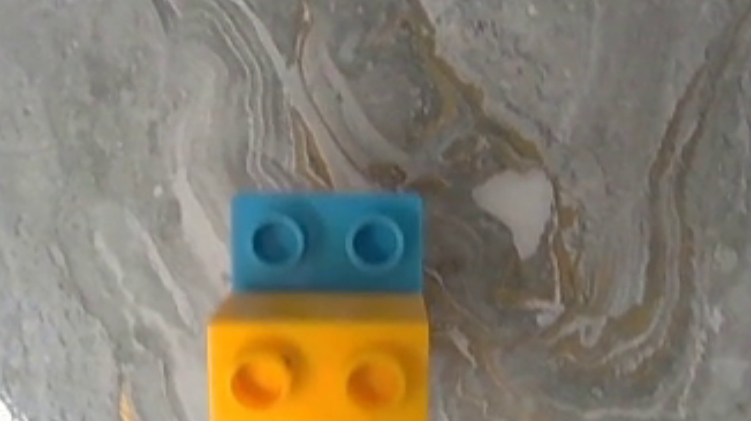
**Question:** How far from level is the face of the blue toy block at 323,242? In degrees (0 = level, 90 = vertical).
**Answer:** 7 degrees

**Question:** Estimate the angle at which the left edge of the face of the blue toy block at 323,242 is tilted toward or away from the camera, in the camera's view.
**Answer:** Away by 4 degrees

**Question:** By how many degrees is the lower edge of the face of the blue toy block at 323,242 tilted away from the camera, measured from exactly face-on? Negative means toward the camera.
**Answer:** -3

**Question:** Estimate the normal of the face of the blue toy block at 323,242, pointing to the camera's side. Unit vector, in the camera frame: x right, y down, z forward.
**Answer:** (-0.02, -0.09, -1.00)

